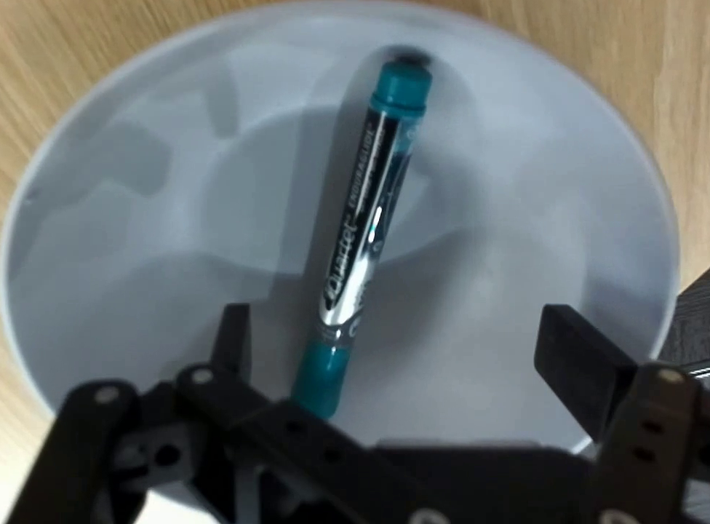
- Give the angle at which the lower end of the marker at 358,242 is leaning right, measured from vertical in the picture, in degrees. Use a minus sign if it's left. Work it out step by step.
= Ends: lower 311,414; upper 408,62
Result: -15
